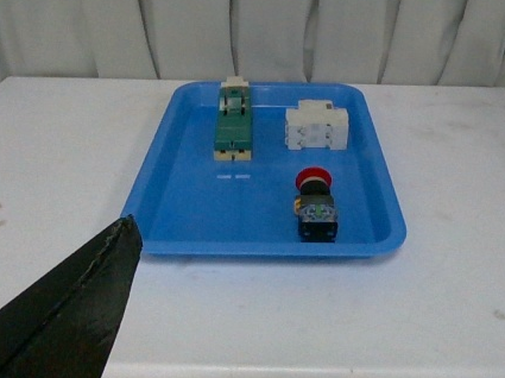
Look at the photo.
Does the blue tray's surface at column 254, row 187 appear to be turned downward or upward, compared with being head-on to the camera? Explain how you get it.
Normal (right, down, forward): (-0.03, -0.77, -0.64)
Result: upward
